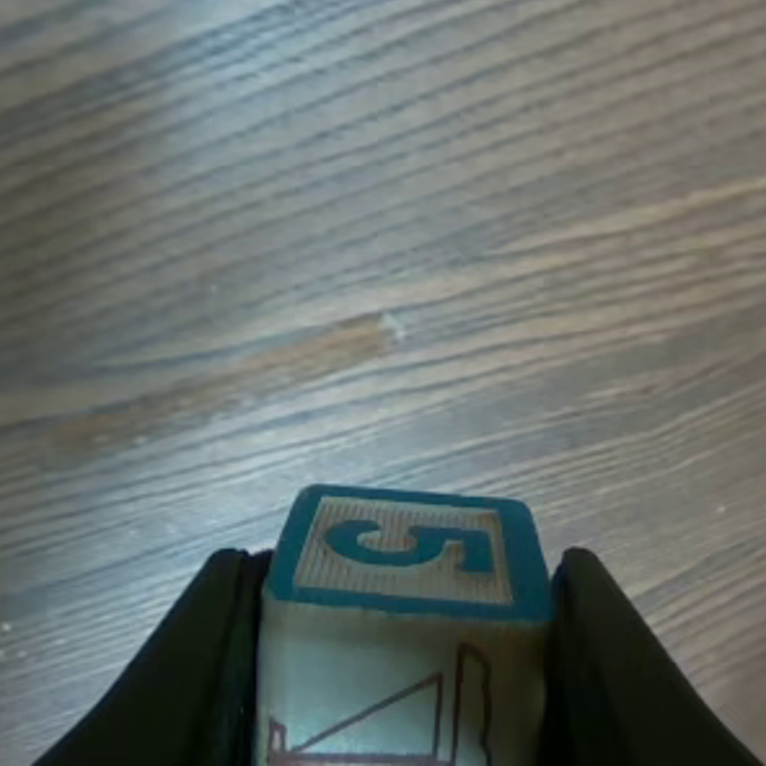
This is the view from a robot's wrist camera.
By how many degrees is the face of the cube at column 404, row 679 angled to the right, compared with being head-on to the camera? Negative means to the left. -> -3
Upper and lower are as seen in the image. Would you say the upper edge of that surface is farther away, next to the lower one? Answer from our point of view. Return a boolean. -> False
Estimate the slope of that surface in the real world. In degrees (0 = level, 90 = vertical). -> 21 degrees.
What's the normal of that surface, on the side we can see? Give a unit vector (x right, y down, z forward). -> (-0.06, 0.23, -0.97)
